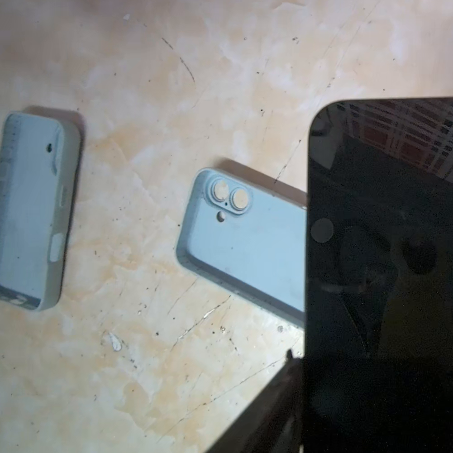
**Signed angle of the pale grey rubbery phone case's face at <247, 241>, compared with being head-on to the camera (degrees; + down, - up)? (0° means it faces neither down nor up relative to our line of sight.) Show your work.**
Normal (right, down, forward): (-0.66, 0.01, -0.75)
Result: 4

